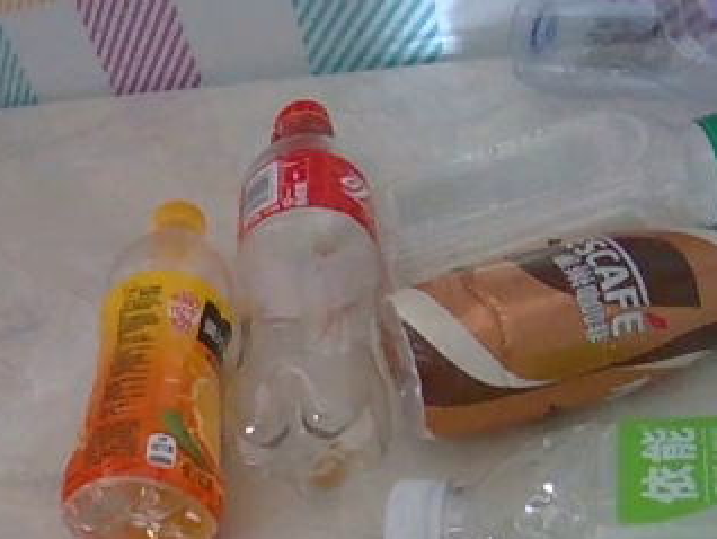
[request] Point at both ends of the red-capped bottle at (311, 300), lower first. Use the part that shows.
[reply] (324, 485) and (296, 102)
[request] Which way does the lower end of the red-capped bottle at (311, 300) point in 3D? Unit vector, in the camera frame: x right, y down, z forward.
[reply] (0.10, 0.68, -0.73)
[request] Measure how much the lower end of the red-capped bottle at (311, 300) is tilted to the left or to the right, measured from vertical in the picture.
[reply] To the right by 4 degrees.
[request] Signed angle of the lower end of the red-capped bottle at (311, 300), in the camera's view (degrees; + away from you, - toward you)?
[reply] -48
